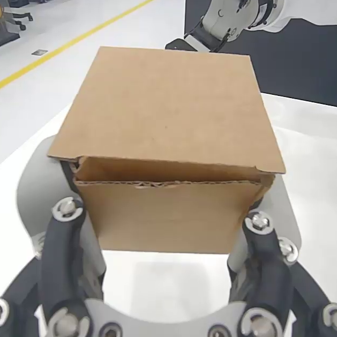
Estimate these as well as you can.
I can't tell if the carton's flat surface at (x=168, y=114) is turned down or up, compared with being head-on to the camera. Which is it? Up.
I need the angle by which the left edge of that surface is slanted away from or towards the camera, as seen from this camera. 4° towards.
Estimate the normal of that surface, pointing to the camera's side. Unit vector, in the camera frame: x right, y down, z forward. x=0.04, y=-0.60, z=-0.80
